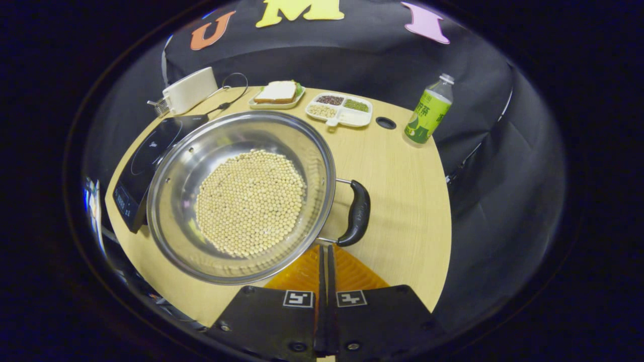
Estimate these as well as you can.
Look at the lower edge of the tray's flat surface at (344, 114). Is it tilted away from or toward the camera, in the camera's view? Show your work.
Normal (right, down, forward): [0.04, -0.52, -0.86]
Result: Toward.

